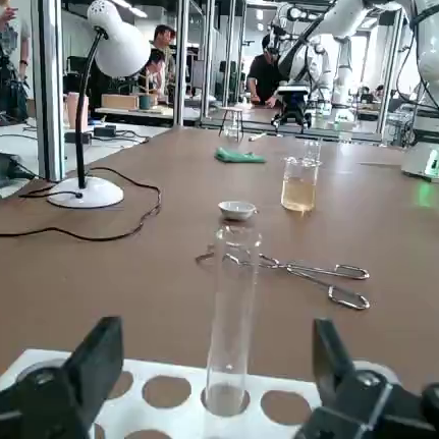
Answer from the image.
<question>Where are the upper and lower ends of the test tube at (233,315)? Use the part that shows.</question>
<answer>(242,226) and (223,416)</answer>
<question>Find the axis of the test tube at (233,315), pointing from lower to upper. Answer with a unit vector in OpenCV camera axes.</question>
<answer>(0.09, -0.98, -0.20)</answer>
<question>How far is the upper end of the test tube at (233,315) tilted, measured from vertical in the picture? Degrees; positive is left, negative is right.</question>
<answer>-6</answer>
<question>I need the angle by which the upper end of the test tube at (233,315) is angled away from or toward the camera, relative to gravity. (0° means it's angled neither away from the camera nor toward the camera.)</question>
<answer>8 degrees away</answer>
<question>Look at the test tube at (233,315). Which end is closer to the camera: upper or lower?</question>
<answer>Upper</answer>
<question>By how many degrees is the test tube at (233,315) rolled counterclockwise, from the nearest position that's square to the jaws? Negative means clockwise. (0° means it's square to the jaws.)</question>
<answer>-6</answer>
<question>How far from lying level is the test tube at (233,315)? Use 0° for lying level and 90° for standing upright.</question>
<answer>82 degrees</answer>
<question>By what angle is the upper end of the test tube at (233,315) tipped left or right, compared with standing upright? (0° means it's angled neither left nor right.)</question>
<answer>1 degree right</answer>
